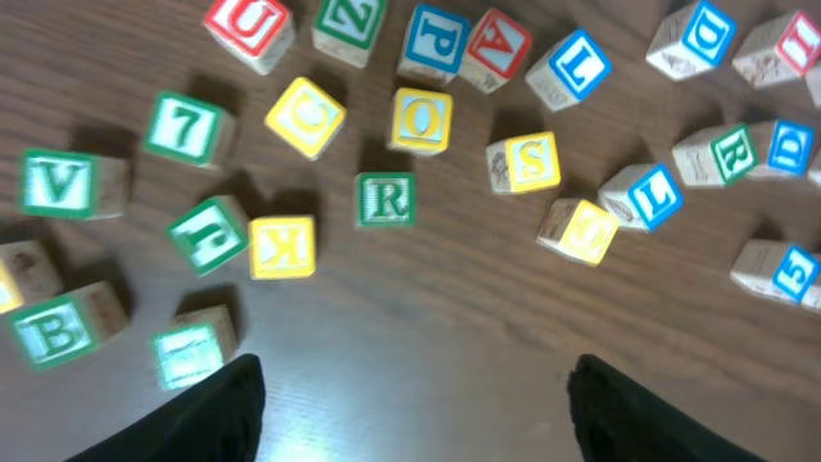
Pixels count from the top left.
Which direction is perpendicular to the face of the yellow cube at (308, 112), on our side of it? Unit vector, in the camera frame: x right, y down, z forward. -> (0.16, 0.08, -0.98)
